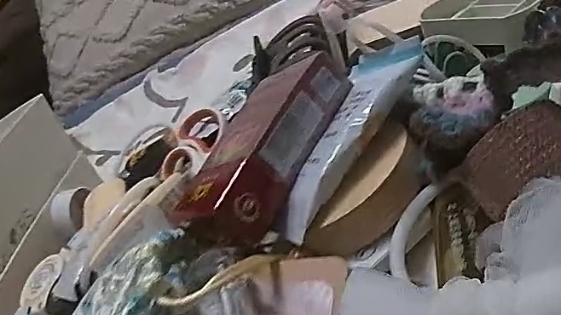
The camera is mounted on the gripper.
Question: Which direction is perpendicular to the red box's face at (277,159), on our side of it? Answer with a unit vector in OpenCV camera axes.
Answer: (0.41, -0.22, -0.88)

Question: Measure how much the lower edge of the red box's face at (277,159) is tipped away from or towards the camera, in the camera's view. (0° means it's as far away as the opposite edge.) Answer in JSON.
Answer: {"direction": "towards", "degrees": 14}

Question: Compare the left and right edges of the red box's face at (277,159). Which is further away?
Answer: The right edge

